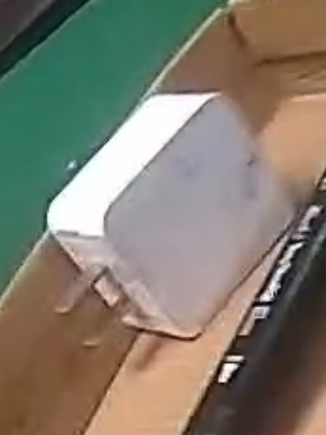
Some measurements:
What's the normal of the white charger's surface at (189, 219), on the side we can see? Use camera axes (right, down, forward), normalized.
x=0.59, y=0.05, z=-0.80

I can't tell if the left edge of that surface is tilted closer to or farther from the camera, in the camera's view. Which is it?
Closer to the camera.

